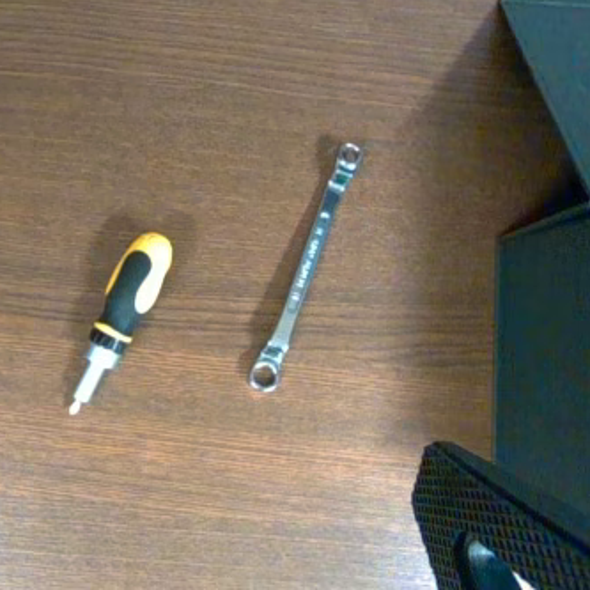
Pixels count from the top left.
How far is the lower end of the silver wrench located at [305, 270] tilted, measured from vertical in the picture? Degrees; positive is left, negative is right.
20
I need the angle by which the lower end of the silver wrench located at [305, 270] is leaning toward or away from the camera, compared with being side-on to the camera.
toward the camera by 16°
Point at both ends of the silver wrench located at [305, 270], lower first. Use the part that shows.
[261, 391] and [351, 143]
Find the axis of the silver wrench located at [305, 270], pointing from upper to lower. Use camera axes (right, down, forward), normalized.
[-0.33, 0.92, -0.22]
